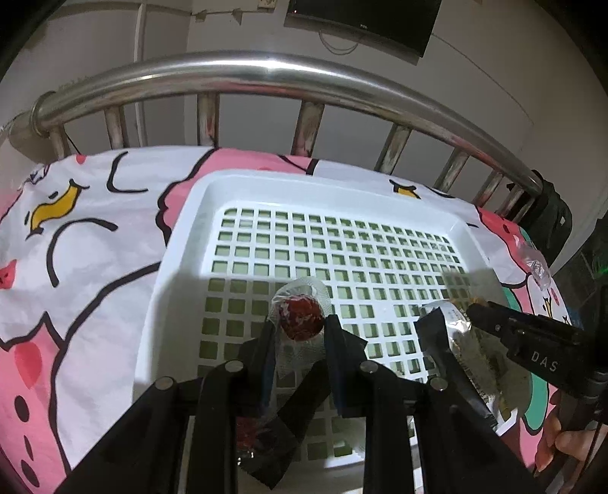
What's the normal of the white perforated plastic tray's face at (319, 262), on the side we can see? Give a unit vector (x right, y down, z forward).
x=0.21, y=-0.65, z=-0.73
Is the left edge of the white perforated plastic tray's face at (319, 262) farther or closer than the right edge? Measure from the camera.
closer
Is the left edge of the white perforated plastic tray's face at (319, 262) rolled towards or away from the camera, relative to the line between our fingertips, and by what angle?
towards the camera by 11 degrees
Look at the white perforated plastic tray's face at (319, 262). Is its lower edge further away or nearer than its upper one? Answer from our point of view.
nearer
